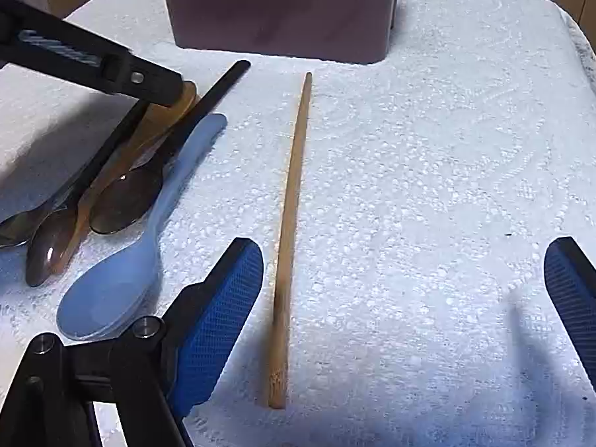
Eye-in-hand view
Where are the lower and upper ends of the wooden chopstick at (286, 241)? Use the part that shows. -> (277, 409) and (309, 72)
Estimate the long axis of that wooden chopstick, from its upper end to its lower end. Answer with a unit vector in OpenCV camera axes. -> [-0.08, 0.79, -0.60]
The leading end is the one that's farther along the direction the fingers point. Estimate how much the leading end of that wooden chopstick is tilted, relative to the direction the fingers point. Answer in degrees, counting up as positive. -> 25
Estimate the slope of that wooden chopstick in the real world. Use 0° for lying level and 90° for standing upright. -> 0°
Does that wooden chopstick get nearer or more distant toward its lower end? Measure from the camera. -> nearer
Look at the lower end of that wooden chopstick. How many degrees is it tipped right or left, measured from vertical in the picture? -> 5° left
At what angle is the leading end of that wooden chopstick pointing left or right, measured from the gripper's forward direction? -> 6° left
